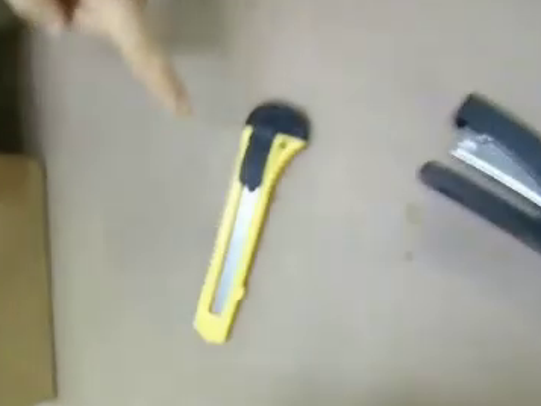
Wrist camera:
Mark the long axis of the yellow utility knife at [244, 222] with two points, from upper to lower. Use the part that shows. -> [279, 102] and [205, 340]
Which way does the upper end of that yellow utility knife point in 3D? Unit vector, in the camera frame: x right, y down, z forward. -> x=0.31, y=-0.94, z=-0.13
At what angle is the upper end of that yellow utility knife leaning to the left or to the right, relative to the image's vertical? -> 17 degrees to the right
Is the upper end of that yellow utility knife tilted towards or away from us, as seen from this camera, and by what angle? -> 10 degrees towards us
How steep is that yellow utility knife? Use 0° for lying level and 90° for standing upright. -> 4 degrees
